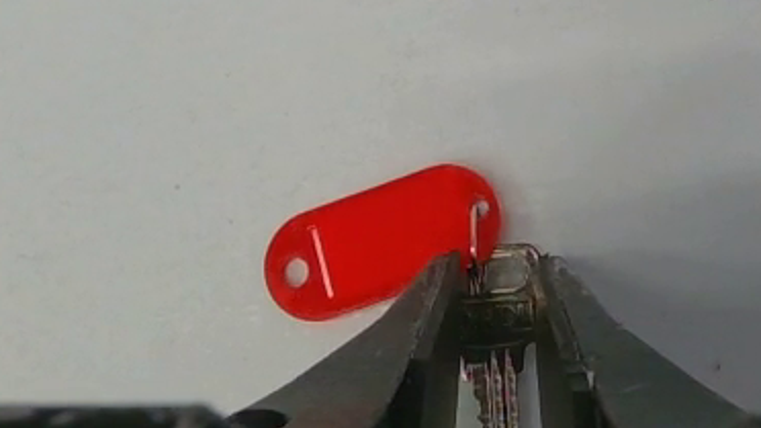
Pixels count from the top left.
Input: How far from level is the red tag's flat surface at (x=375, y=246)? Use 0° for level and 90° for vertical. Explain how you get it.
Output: Normal (right, down, forward): (-0.31, -0.13, -0.94)
Up: (-0.25, -0.08, -0.97)
Result: 5°
